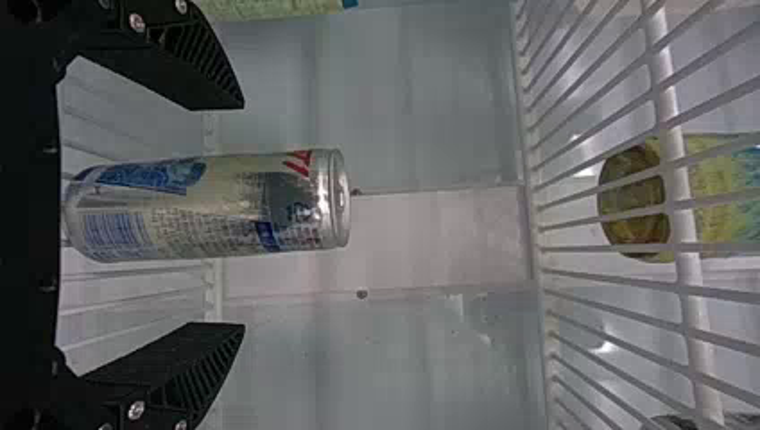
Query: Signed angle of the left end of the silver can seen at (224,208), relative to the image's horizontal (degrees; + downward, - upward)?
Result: 4
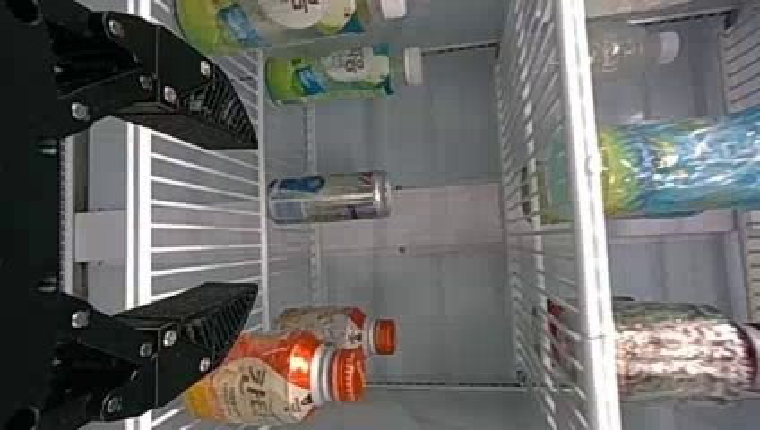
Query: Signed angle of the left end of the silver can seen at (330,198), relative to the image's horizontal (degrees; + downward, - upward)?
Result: 4
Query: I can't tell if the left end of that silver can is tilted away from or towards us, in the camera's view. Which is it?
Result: away from us
